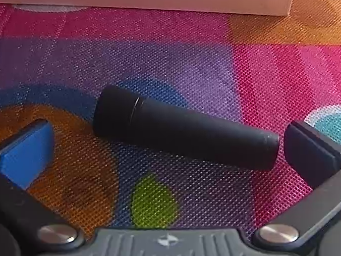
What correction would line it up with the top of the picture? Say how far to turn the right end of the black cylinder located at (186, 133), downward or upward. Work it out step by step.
Ends: right (277, 154); left (95, 108)
Result: Turn it up by 14 degrees.

